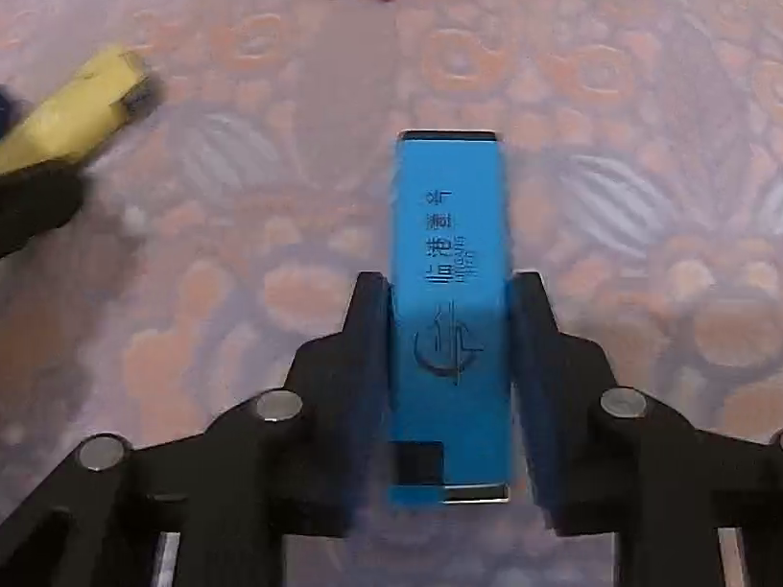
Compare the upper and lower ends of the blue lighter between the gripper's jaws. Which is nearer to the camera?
the lower end

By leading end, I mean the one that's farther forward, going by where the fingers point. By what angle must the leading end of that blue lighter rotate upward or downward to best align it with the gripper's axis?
turn it 44 deg downward

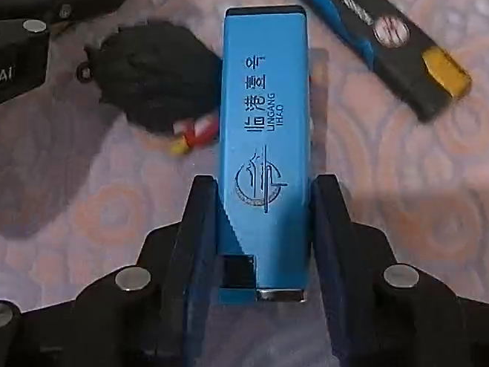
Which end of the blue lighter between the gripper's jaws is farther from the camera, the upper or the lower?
the upper end

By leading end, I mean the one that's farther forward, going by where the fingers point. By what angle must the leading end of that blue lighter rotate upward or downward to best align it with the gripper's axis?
turn it 53 deg downward

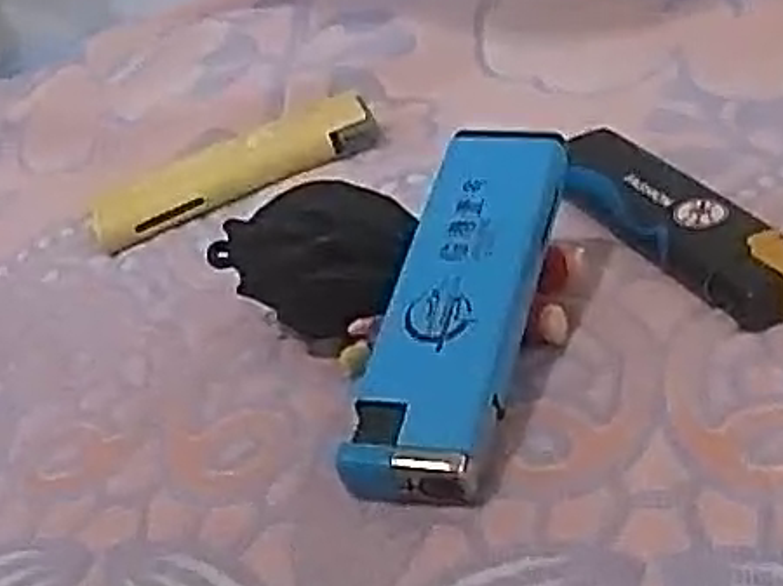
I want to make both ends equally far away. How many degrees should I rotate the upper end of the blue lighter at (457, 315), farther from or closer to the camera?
turn it 36 deg closer to the camera

